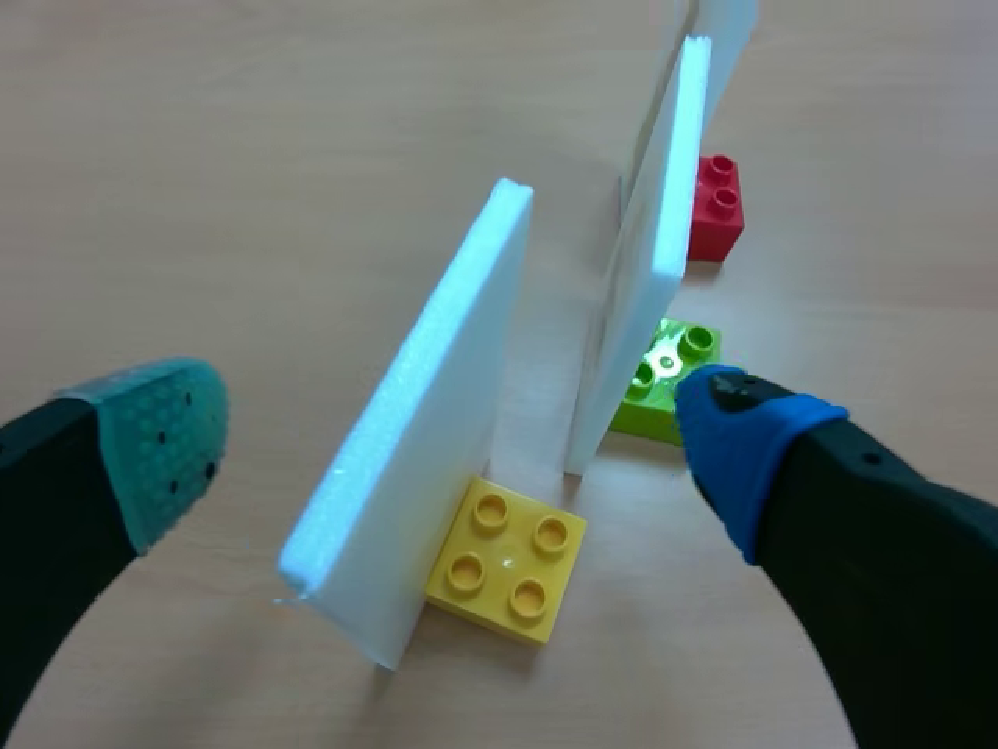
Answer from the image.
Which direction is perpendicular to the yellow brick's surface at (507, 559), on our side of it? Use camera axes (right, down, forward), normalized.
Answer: x=0.07, y=-0.43, z=-0.90
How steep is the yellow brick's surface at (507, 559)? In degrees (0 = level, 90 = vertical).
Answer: 3 degrees
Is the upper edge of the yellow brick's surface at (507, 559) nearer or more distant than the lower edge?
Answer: more distant
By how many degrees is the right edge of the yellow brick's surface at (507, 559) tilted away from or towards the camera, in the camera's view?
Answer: 5 degrees away
